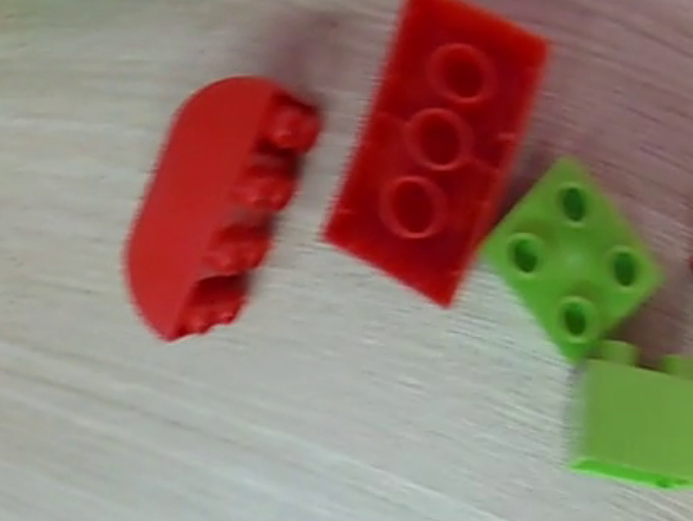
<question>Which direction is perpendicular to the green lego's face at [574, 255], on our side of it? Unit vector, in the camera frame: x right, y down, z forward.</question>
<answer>(-0.21, 0.03, -0.98)</answer>
